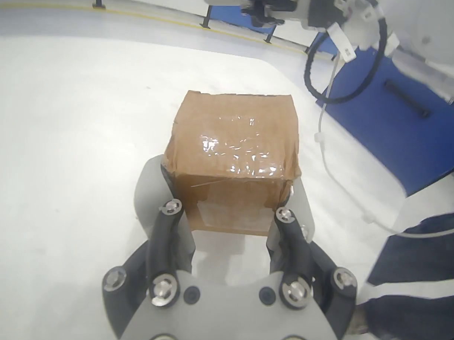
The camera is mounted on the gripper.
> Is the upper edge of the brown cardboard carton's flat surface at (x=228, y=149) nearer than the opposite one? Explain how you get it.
Normal (right, down, forward): (-0.02, -0.47, -0.88)
Result: No
